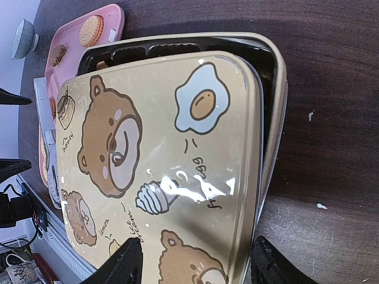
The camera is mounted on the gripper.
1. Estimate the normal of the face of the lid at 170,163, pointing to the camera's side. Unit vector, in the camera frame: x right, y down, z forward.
[-0.48, 0.07, -0.87]
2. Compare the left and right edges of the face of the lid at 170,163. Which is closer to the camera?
right
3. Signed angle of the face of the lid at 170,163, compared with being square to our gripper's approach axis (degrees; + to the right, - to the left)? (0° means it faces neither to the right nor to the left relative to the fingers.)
-29
